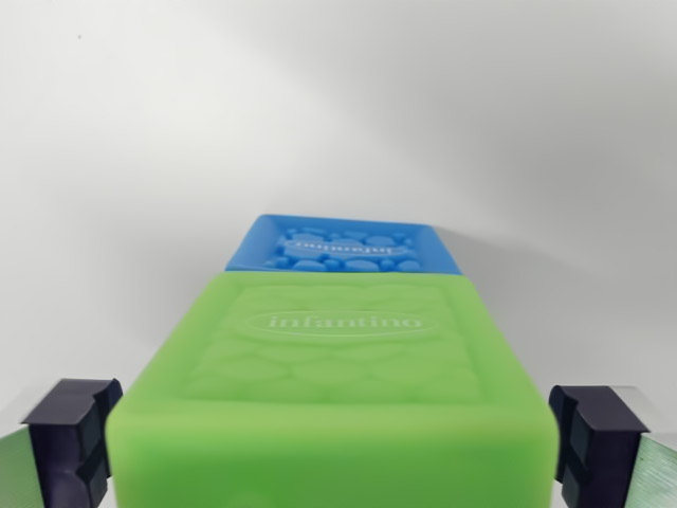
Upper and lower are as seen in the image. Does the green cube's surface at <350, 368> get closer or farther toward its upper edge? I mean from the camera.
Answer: Farther
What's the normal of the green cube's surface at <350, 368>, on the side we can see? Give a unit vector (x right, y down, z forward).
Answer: x=0.06, y=-0.94, z=-0.34
